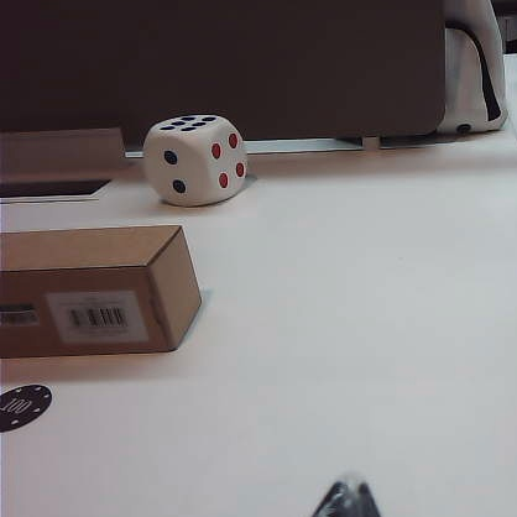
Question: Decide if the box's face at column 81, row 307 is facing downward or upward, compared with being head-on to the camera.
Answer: Downward

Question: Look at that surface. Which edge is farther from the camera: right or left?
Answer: The left edge

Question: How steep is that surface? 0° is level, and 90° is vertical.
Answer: 87 deg

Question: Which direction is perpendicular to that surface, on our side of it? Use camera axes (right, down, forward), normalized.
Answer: [-0.23, 0.43, -0.87]

